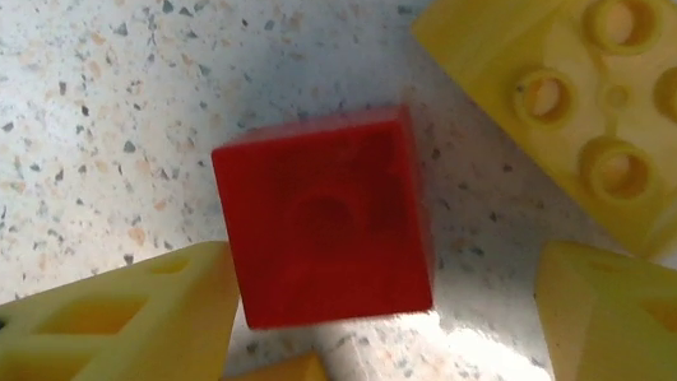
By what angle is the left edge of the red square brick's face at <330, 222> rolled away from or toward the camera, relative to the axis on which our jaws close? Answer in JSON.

{"direction": "away", "degrees": 5}

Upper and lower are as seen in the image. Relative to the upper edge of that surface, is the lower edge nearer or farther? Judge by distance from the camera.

farther

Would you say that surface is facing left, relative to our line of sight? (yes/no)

yes

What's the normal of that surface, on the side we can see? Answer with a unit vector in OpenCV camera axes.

x=-0.17, y=0.30, z=-0.94

